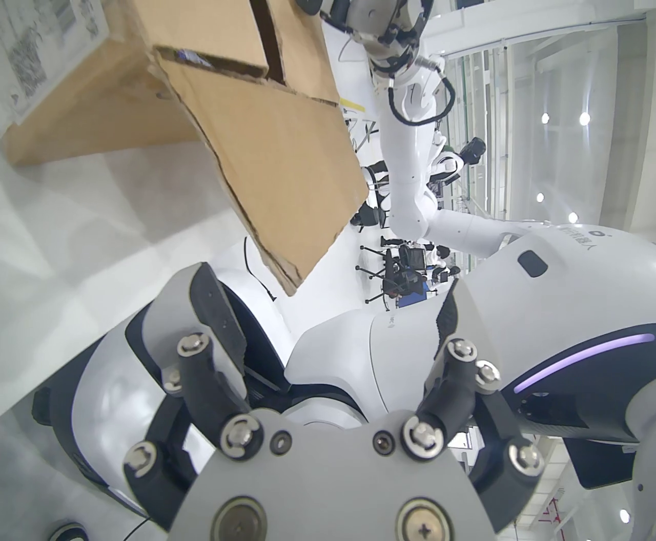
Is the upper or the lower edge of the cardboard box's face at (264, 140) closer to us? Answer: The lower edge.
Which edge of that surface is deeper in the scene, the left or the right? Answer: The right edge.
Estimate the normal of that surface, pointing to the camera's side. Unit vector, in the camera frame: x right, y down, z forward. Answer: x=0.88, y=-0.21, z=-0.43
